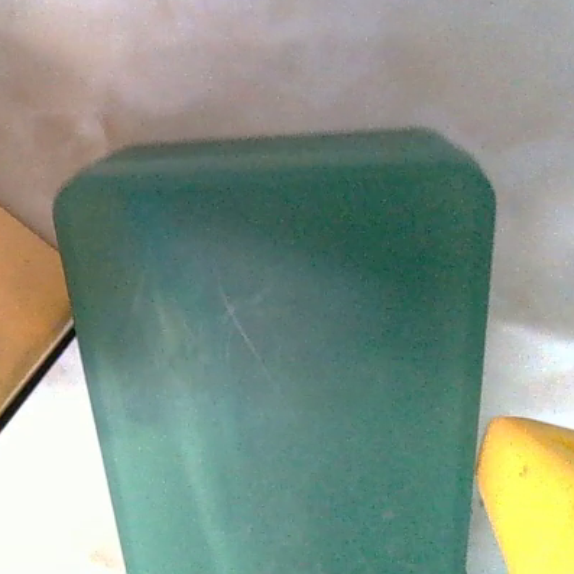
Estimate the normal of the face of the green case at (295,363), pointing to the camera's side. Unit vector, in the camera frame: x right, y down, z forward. [-0.09, 0.43, -0.90]
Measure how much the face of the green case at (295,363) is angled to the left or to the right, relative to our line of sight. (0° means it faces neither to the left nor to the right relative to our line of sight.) left by 5°
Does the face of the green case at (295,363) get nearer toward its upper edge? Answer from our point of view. yes
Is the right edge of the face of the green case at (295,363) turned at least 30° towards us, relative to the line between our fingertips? no
